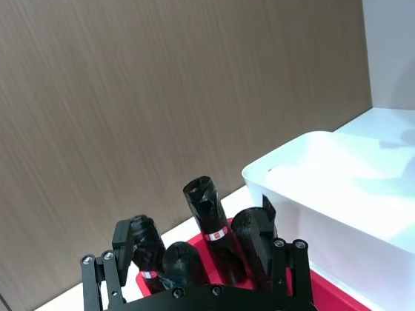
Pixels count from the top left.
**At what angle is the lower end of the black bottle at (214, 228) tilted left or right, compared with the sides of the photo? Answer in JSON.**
{"direction": "right", "degrees": 21}

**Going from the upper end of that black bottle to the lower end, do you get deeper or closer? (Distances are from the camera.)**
Deeper.

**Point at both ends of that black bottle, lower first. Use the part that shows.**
(236, 284) and (195, 179)

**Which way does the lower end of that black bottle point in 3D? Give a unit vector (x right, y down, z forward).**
x=0.33, y=0.90, z=0.27

